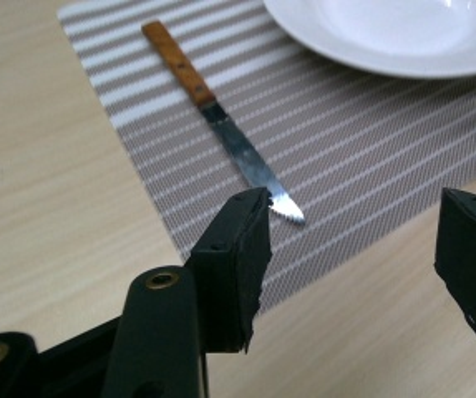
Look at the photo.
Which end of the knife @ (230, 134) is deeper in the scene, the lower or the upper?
upper
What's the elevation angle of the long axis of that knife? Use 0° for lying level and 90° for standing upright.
2 degrees
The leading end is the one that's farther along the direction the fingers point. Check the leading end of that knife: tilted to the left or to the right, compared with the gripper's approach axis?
left
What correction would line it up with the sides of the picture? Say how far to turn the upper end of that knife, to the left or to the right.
turn it right by 37 degrees
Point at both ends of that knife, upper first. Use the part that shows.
(147, 23) and (299, 226)
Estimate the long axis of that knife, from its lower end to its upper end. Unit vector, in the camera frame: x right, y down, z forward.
[-0.48, -0.72, 0.50]
